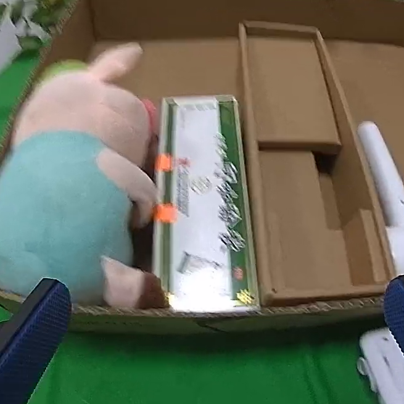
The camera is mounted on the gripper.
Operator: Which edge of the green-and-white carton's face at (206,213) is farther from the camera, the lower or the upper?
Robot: Upper.
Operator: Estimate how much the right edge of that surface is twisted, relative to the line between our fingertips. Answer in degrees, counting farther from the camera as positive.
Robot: 2
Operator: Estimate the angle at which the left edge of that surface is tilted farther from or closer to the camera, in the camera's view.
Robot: 0°.
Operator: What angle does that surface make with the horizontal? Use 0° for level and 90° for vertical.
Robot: 19°.
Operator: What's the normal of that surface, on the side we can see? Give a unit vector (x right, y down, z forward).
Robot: [0.00, -0.53, -0.84]
